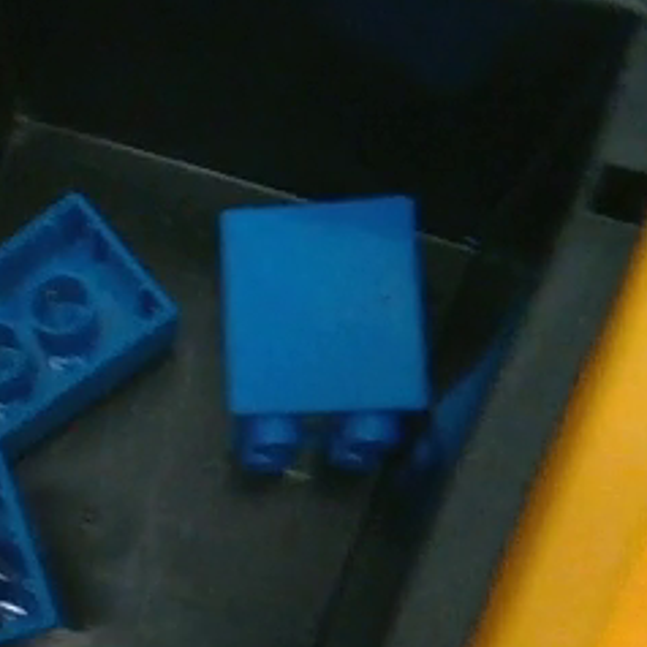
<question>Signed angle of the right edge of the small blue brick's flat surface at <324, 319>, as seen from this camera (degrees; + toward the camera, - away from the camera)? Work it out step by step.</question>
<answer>Normal (right, down, forward): (0.09, -0.32, -0.94)
Result: -6</answer>
